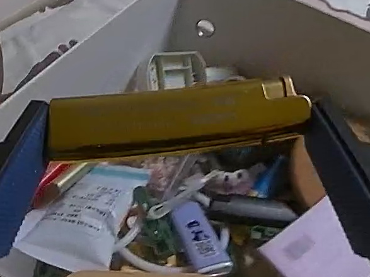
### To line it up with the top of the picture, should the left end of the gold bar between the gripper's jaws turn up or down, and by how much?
turn it up by 6°

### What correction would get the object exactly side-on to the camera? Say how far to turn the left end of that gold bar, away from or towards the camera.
0°

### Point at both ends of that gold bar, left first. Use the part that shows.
(46, 130) and (310, 103)

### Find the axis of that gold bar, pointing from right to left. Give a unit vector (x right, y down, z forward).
(-0.99, 0.11, -0.01)

